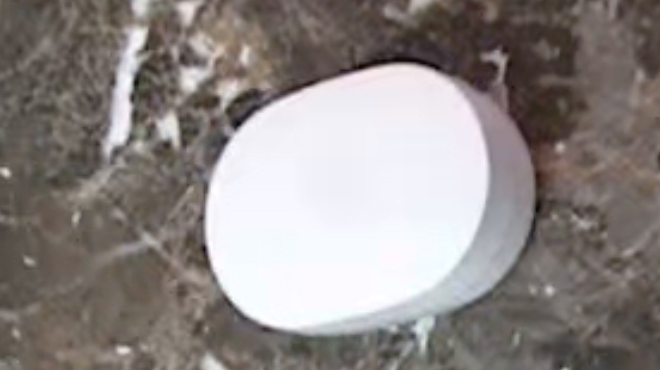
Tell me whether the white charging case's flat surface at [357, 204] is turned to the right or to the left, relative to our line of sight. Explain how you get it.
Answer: Normal (right, down, forward): [-0.55, -0.11, -0.83]
Result: to the left
